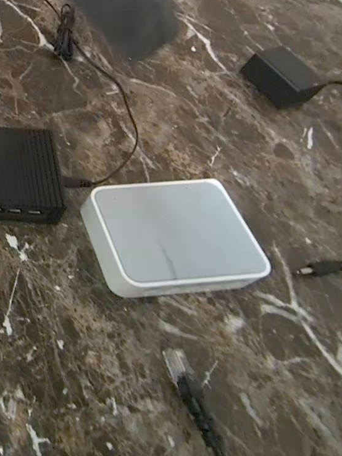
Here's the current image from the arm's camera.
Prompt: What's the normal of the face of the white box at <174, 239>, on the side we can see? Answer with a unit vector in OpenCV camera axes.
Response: (0.48, -0.46, -0.75)

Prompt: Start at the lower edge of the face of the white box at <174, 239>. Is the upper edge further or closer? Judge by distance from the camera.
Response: further

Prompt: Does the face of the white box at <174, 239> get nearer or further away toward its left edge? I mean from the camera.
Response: nearer

